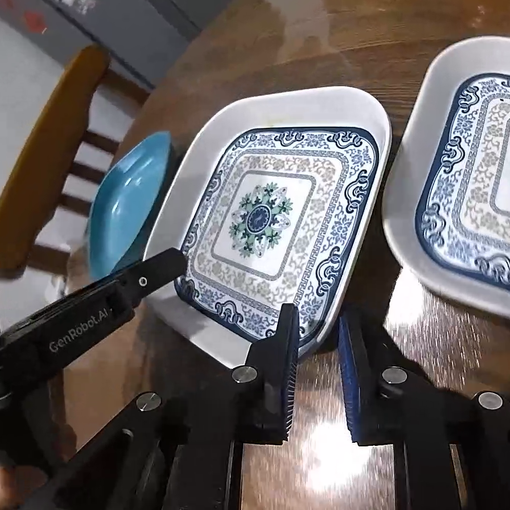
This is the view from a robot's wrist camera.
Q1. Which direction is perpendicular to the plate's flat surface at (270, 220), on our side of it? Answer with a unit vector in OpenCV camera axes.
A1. x=-0.62, y=-0.26, z=-0.74

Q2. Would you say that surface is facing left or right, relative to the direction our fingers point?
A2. Left.

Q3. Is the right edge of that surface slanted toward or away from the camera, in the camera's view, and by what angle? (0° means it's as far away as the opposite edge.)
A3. 38 degrees toward the camera.

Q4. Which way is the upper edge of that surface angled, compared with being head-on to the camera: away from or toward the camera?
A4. Away from the camera.

